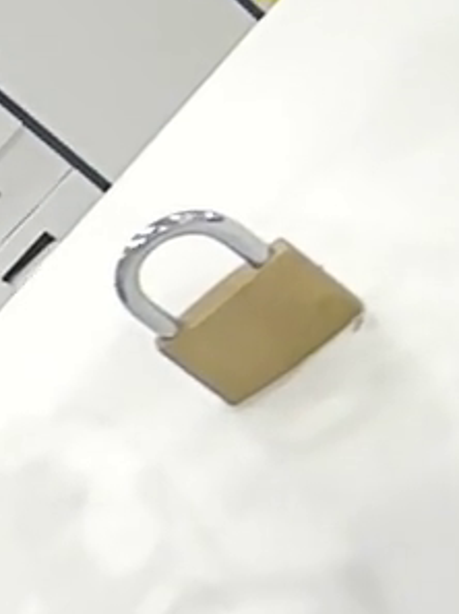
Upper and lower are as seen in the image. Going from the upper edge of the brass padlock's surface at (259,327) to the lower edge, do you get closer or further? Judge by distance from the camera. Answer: further
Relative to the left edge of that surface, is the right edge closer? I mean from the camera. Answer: no
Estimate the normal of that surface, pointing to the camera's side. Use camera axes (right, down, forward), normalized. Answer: x=0.14, y=0.41, z=-0.90
